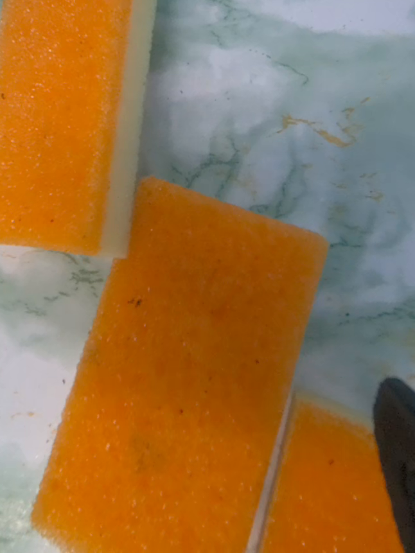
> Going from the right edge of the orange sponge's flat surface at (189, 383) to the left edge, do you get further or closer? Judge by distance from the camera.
Further
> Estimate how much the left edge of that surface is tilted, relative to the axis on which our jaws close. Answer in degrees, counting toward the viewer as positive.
-16
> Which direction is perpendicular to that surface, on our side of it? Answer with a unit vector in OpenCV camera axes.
x=-0.17, y=0.03, z=-0.99
